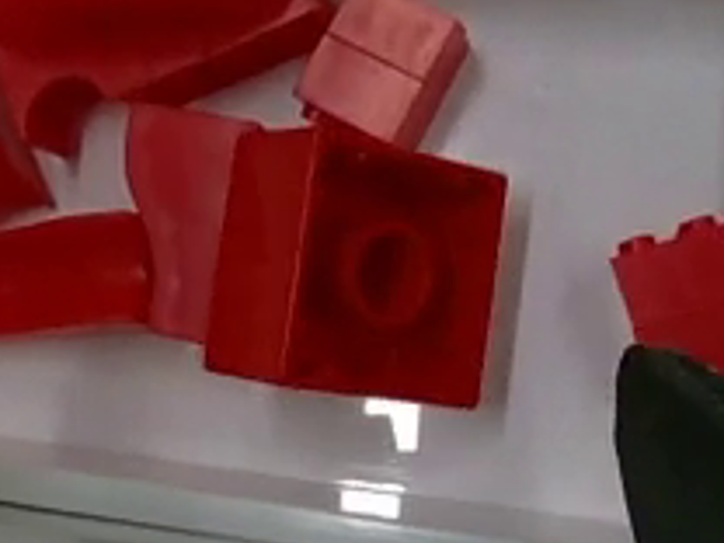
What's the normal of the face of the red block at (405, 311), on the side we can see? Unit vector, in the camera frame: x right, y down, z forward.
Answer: [0.49, 0.06, -0.87]
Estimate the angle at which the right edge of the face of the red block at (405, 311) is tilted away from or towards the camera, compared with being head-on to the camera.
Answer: 31° away
